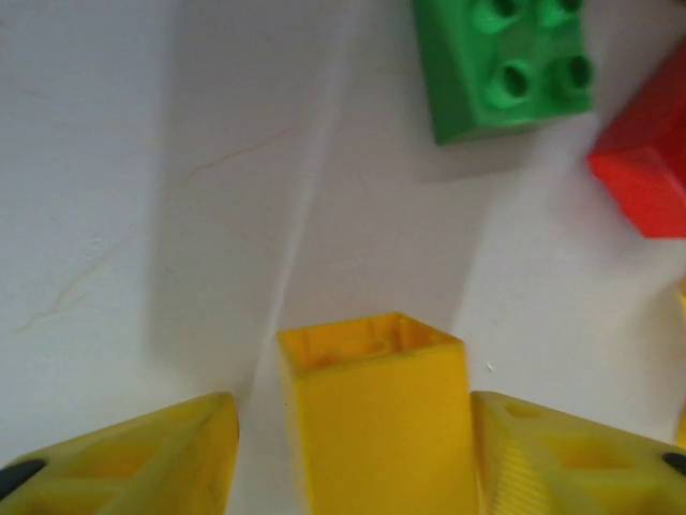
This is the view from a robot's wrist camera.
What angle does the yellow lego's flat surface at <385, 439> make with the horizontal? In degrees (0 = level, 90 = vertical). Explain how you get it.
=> Normal (right, down, forward): x=0.24, y=-0.01, z=-0.97
Up: x=0.26, y=0.05, z=-0.96
Result: 3°
